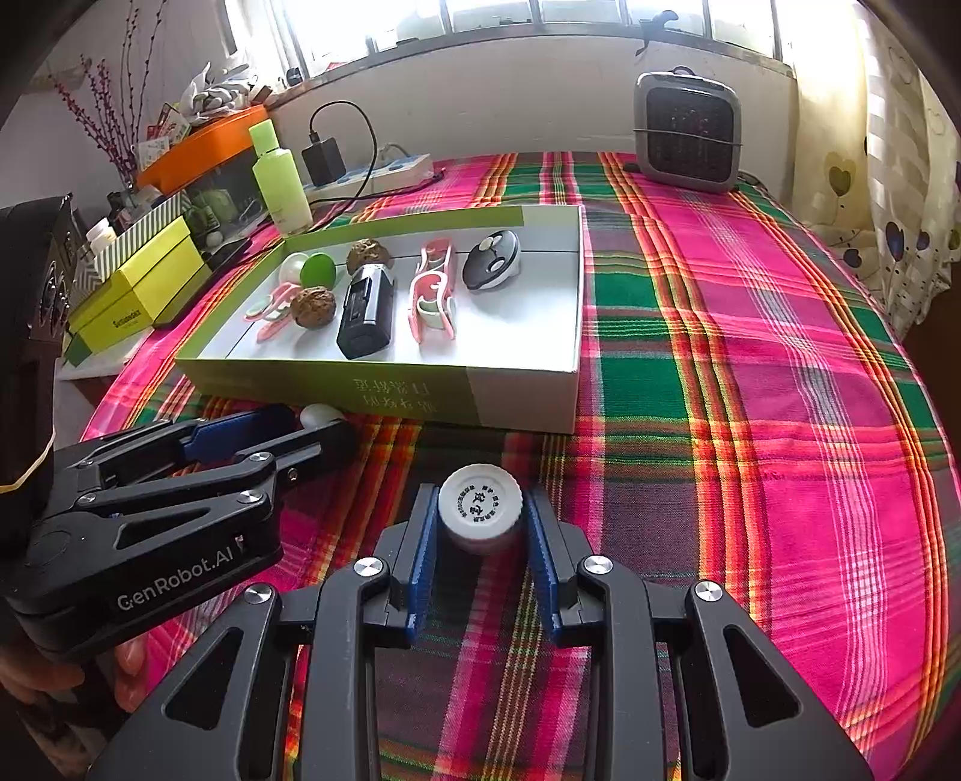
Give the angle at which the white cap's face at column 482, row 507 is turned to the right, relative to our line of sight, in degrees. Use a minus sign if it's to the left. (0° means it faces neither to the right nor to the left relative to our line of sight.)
-5

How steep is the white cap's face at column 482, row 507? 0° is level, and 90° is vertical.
4 deg

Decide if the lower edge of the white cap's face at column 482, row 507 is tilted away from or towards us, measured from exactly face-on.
towards

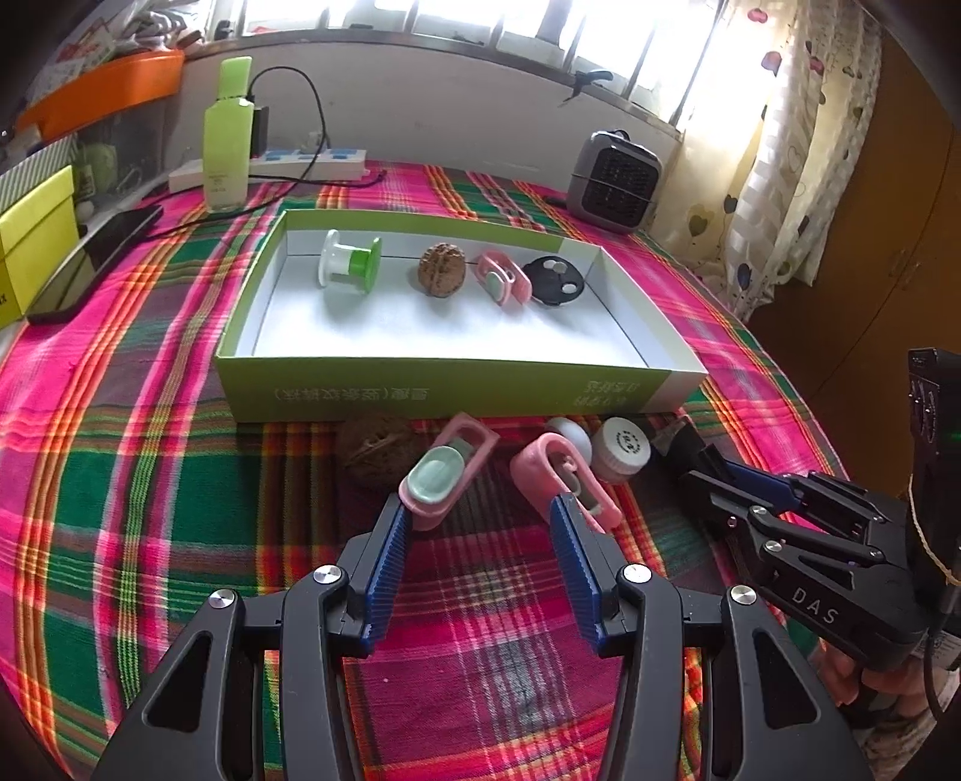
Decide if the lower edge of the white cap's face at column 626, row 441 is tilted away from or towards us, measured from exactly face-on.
towards

